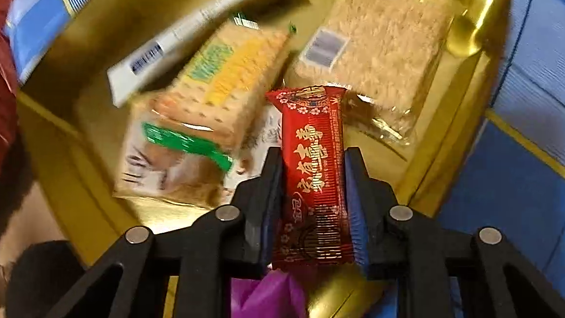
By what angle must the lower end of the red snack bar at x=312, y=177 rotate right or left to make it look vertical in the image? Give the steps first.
Ends: lower x=311, y=267; upper x=314, y=86
Result: turn it 1 degree right
